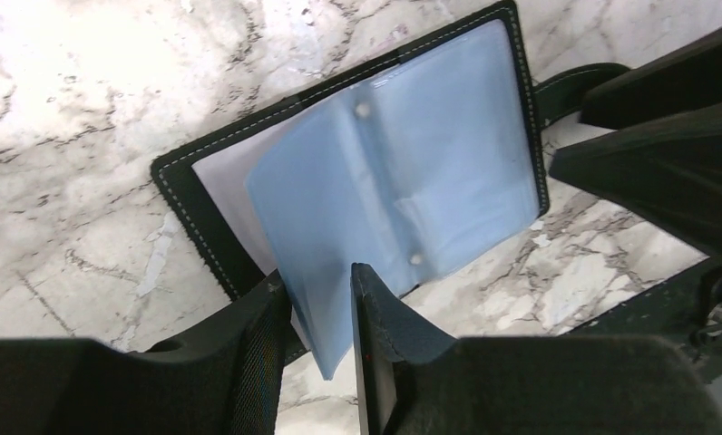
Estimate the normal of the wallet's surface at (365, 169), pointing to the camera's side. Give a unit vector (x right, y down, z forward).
x=0.33, y=0.27, z=-0.90
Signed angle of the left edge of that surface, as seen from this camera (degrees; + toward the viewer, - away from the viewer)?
20
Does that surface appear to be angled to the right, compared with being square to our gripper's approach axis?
Yes.
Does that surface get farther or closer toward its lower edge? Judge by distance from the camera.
Farther.
